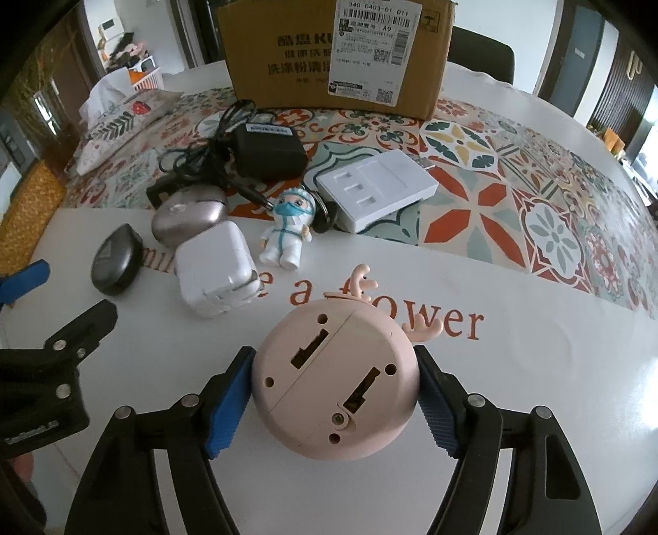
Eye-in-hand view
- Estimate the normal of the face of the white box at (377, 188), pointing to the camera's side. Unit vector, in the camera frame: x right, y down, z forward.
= [-0.03, -0.46, -0.89]
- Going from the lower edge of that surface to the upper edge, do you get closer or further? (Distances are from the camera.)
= further
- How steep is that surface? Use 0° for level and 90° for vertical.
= 2 deg
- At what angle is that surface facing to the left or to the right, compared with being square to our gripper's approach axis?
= 2 deg to the left
